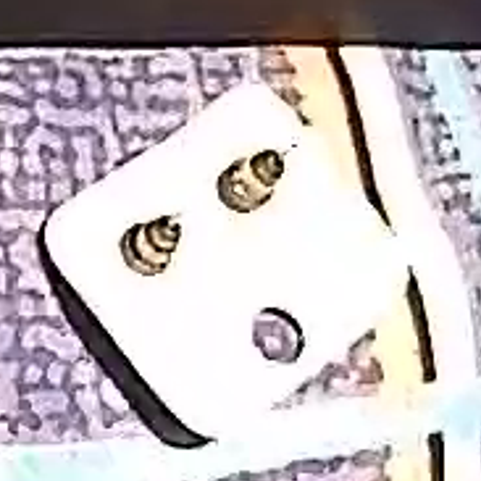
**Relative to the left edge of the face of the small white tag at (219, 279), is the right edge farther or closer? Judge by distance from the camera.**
farther

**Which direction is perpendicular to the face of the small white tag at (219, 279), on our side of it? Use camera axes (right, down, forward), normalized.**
x=0.48, y=-0.30, z=-0.82

